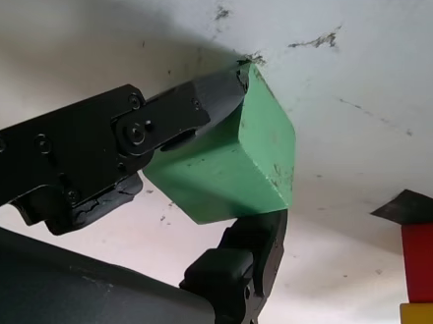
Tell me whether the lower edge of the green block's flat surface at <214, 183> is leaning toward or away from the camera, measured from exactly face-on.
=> away from the camera
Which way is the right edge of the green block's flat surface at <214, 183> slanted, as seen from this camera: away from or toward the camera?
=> toward the camera
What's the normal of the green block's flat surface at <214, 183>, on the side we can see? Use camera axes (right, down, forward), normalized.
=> x=-0.19, y=0.71, z=-0.67
